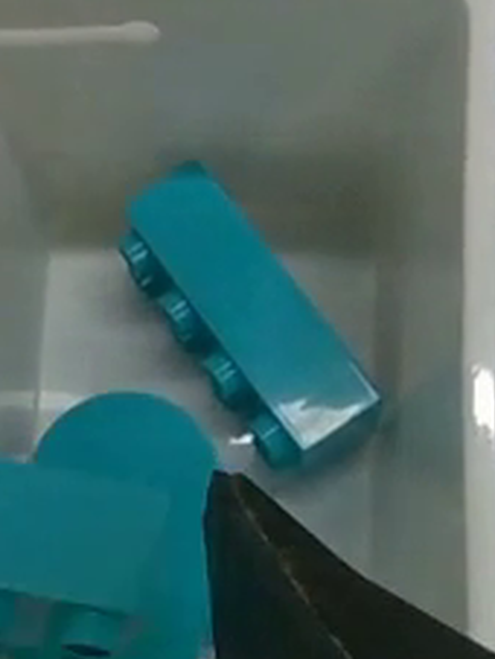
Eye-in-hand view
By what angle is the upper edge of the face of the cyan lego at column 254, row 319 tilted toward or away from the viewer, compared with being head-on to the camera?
16° away
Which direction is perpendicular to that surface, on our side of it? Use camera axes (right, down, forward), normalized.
(-0.06, -0.27, -0.96)
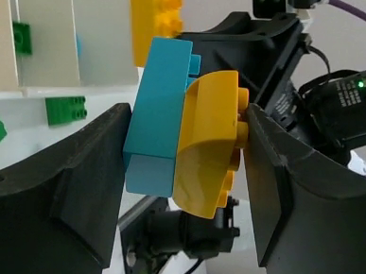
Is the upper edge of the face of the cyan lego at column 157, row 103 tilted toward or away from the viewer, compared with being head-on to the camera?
away
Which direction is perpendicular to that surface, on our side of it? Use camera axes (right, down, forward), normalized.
(0.04, -0.60, -0.80)
